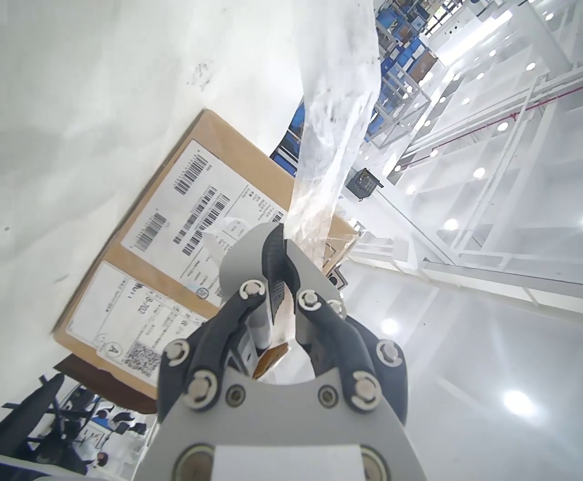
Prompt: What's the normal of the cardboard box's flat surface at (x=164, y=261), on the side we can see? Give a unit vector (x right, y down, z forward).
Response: [0.14, 0.14, -0.98]

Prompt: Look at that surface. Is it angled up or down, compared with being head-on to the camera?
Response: down

